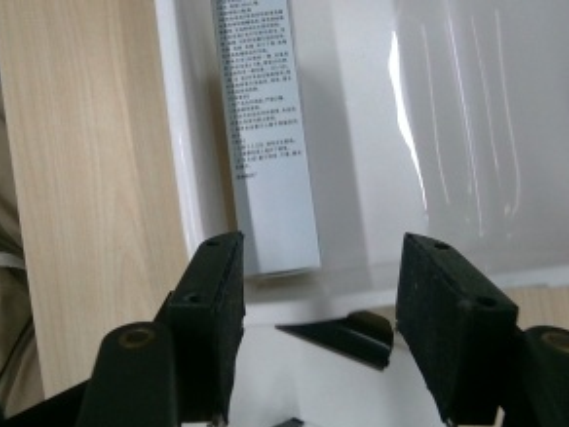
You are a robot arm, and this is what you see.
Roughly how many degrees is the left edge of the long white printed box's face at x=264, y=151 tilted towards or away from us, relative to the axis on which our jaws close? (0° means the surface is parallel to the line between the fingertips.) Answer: 3° away
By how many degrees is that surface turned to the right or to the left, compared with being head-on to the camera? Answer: 5° left
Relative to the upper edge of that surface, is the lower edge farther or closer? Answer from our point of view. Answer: closer
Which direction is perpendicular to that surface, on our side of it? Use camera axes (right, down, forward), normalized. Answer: [-0.03, -0.08, -1.00]
